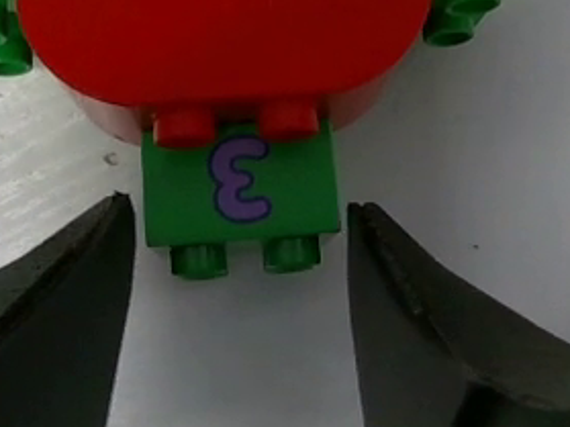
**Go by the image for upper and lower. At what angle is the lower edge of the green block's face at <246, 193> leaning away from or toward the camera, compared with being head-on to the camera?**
2° toward the camera

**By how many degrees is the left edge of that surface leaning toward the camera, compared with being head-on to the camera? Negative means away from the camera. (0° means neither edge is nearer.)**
0

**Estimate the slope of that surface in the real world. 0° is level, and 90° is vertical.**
16°

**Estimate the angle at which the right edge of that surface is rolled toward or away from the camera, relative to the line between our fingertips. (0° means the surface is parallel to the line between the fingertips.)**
2° away from the camera

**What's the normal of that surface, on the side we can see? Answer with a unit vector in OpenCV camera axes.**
x=0.04, y=0.00, z=-1.00

